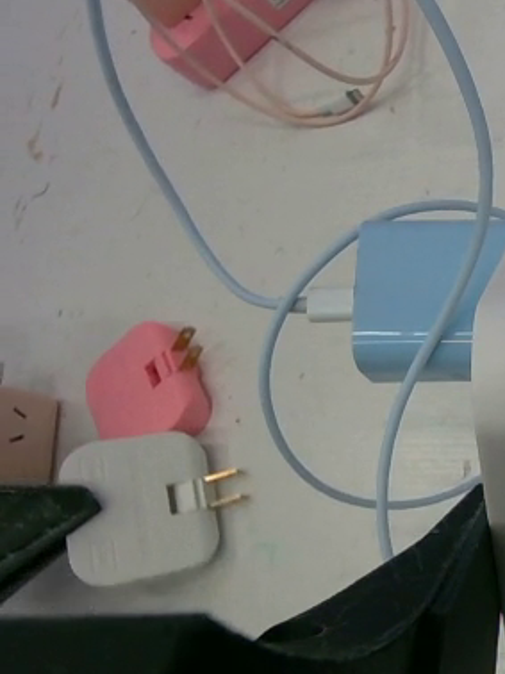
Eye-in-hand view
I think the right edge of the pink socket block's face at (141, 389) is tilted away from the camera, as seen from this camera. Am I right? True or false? False.
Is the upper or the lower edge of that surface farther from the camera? Upper.
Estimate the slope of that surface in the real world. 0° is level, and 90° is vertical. 1°.
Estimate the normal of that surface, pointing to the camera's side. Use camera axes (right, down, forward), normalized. x=-0.69, y=-0.27, z=-0.67
